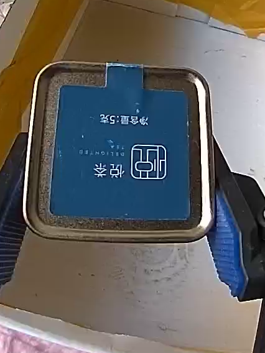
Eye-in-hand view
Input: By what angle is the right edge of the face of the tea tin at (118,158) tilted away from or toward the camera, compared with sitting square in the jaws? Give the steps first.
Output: Normal (right, down, forward): (0.10, -0.11, -0.99)
Line between the fingertips: (1.00, -0.01, 0.06)
Result: away by 2°
